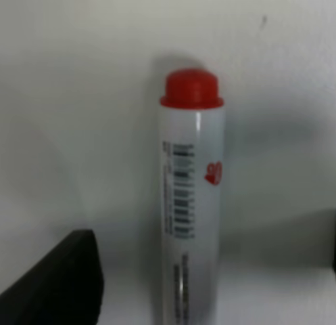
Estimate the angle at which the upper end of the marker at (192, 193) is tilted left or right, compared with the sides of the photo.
Right by 2 degrees
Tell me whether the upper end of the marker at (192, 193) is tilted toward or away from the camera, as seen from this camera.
Toward
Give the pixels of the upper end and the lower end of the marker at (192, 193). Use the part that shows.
(196, 69) and (187, 324)
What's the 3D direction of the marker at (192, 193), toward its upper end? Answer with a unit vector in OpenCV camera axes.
(0.01, -0.94, -0.35)
